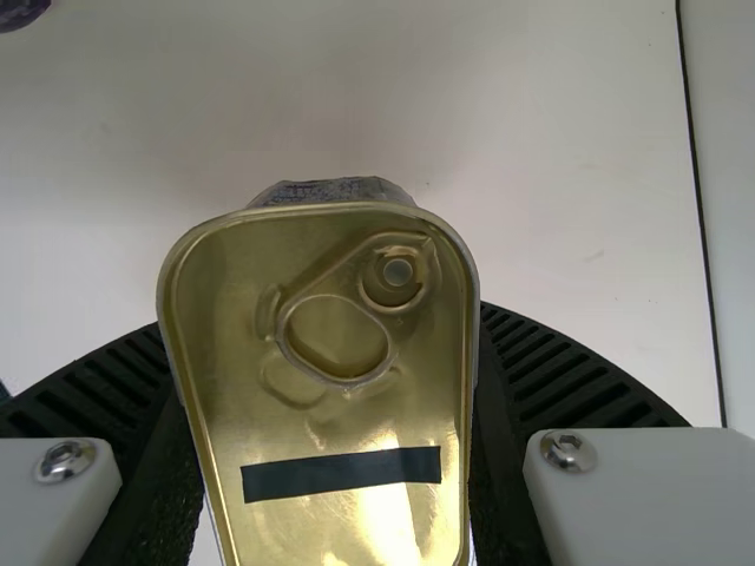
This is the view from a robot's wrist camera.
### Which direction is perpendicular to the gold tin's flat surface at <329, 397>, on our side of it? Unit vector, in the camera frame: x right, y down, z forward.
[0.06, 0.23, -0.97]

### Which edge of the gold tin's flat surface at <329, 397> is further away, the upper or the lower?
the lower edge

